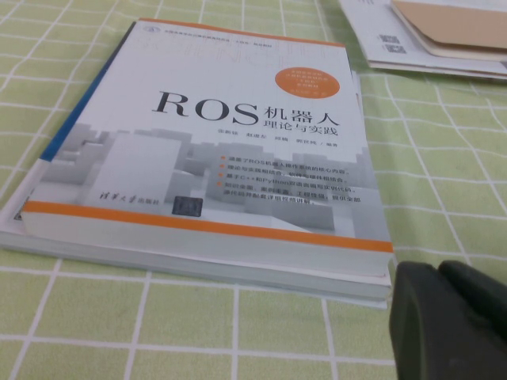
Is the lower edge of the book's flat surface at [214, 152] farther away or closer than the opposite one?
closer
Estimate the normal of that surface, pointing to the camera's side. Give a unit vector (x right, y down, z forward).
x=0.05, y=-0.76, z=-0.65
